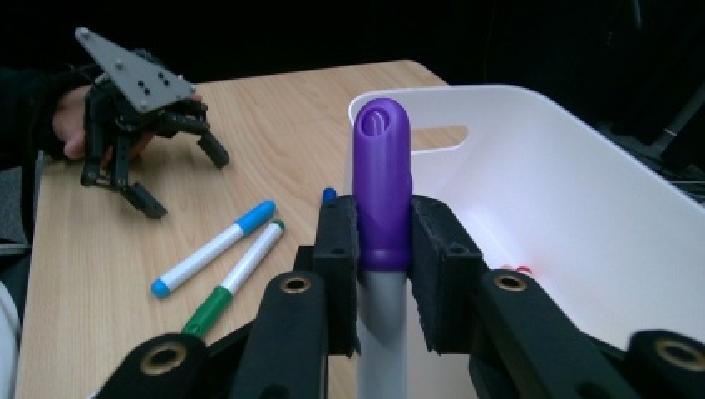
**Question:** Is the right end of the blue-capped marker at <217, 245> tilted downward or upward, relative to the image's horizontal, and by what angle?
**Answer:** up by 36 degrees

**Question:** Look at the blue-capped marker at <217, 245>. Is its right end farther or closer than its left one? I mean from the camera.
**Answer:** farther

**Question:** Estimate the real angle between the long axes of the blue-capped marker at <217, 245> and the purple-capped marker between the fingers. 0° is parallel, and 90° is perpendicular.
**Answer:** 54 degrees

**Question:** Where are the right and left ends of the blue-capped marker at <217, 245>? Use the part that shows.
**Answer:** <274, 203> and <153, 293>

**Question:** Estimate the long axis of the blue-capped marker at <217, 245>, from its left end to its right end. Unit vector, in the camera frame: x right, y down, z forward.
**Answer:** (0.58, -0.52, 0.62)

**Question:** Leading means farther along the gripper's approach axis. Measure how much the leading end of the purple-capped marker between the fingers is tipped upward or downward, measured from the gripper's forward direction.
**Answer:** up by 64 degrees

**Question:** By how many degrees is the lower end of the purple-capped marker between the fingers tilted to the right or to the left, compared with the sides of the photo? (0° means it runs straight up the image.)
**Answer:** right by 2 degrees

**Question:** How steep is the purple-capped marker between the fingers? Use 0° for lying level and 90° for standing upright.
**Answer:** 38 degrees

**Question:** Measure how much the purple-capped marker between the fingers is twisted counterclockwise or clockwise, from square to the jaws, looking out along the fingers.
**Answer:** CCW by 1 degree

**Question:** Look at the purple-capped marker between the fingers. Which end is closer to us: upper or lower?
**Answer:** lower

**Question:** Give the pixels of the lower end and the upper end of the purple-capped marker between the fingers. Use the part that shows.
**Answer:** <384, 270> and <380, 98>

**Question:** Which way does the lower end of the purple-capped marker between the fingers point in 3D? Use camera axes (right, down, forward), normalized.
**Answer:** (0.01, 0.99, -0.14)

